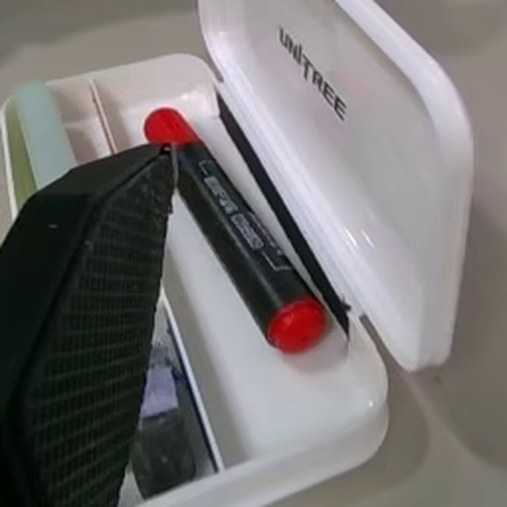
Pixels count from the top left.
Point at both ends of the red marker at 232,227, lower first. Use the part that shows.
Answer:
306,349 and 161,107
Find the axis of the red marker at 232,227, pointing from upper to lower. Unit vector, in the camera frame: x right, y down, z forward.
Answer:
[0.39, 0.63, -0.67]
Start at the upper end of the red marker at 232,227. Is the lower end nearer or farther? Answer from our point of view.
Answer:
nearer
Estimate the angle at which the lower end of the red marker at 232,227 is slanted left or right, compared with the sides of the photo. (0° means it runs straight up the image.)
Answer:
31 deg right
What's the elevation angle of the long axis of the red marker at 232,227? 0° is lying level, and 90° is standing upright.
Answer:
1 deg
